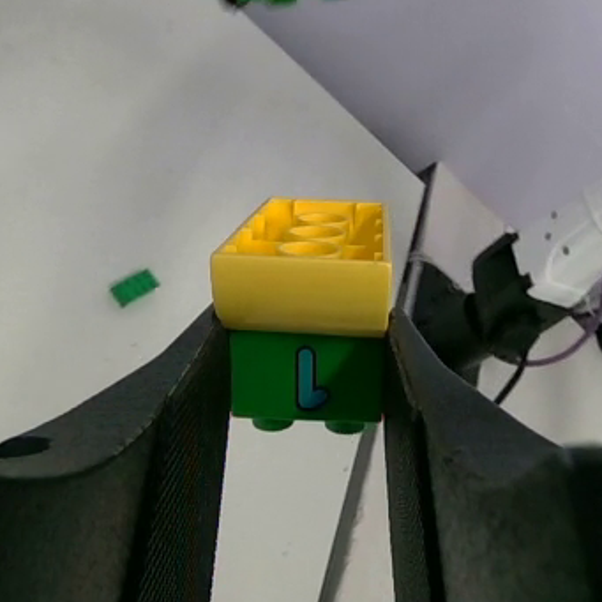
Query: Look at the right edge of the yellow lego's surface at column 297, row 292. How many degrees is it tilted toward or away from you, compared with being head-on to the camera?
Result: Toward by 6°.
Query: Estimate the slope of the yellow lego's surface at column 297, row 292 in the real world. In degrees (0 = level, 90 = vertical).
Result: 73°.
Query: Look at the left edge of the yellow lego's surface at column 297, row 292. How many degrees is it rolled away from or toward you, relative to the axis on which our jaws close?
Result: Away by 2°.
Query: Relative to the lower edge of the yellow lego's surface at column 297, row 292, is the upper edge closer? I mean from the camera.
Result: Yes.
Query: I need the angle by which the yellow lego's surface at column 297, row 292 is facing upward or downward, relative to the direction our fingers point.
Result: Up by 26°.
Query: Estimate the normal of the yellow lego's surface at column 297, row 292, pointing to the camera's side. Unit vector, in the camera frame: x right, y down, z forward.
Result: x=-0.09, y=0.49, z=-0.86
